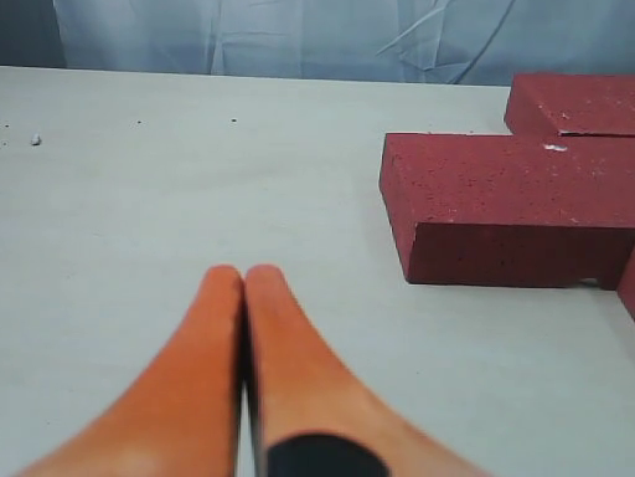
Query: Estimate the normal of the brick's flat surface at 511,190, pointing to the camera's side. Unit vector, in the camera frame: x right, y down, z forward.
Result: (0.07, -0.79, -0.61)
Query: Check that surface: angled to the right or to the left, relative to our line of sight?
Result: Right.
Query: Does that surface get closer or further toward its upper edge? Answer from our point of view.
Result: Further.
